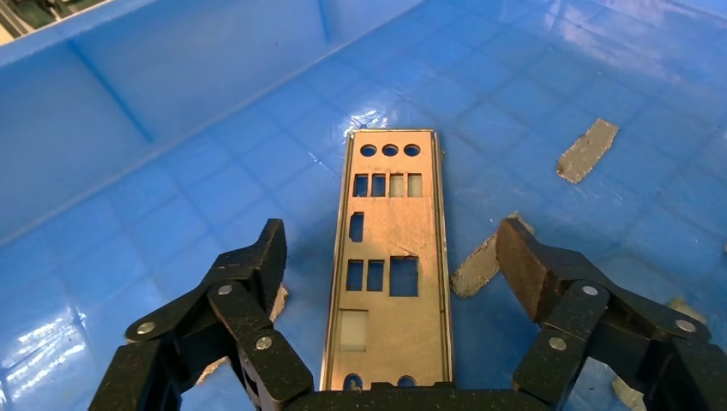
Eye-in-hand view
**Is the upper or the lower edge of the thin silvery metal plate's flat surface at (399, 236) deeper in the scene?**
upper

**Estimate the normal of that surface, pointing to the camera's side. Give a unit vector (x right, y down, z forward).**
x=-0.10, y=-0.56, z=-0.82

